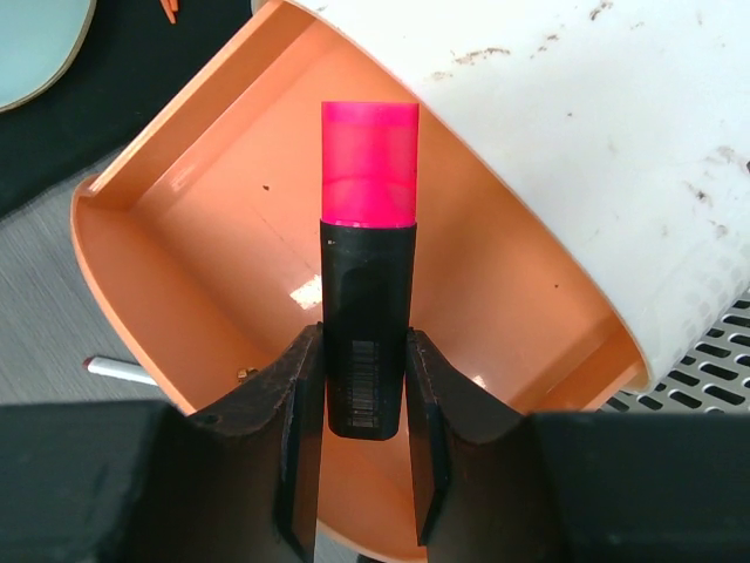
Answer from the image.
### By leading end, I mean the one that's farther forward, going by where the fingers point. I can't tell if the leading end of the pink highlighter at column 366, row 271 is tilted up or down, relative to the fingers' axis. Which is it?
up

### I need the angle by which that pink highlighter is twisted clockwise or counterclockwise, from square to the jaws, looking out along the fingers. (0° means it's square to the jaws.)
4° clockwise

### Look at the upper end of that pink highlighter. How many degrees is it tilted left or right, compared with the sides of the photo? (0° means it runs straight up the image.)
3° right

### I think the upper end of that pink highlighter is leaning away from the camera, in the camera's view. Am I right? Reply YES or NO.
NO

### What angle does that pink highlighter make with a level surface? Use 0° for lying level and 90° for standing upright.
16°

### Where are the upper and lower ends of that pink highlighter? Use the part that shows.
column 376, row 102 and column 356, row 438

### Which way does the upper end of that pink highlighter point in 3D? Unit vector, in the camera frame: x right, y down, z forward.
[0.06, -0.92, -0.38]

